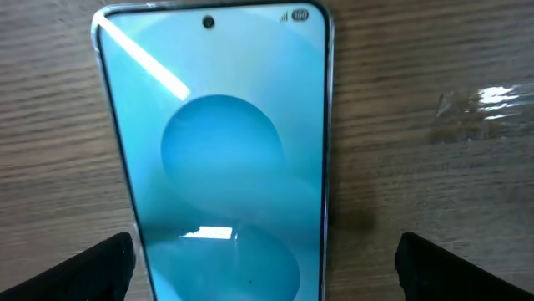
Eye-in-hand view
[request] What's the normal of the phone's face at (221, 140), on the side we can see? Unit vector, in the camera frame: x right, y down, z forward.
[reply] x=-0.02, y=0.30, z=-0.95
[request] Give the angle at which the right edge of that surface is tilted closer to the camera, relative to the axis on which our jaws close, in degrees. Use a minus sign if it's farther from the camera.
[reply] 1
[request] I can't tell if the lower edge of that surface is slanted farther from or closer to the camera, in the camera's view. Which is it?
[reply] farther from the camera
